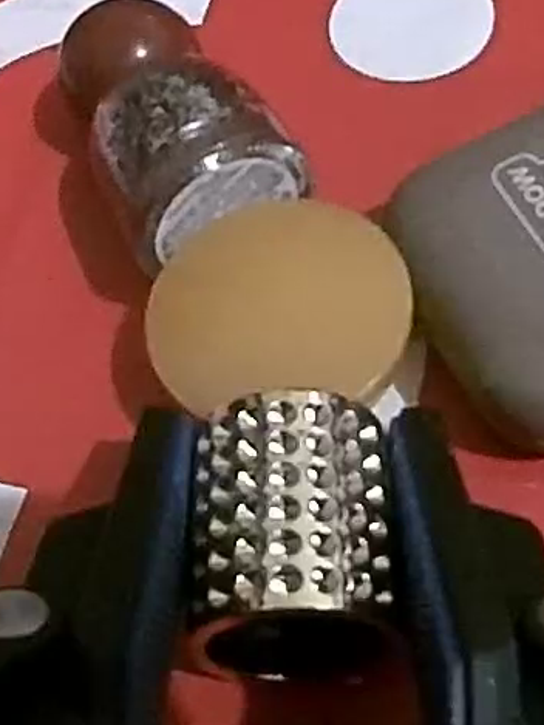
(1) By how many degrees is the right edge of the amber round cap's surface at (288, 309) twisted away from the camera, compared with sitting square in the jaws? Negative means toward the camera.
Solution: -10
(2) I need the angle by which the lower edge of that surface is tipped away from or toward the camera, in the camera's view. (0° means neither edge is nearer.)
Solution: 29 degrees toward the camera.
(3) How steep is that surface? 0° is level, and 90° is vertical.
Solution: 3 degrees.
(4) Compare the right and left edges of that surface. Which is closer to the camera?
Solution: The right edge.
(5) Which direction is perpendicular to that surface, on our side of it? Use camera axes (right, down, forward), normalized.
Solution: x=-0.18, y=-0.42, z=-0.89
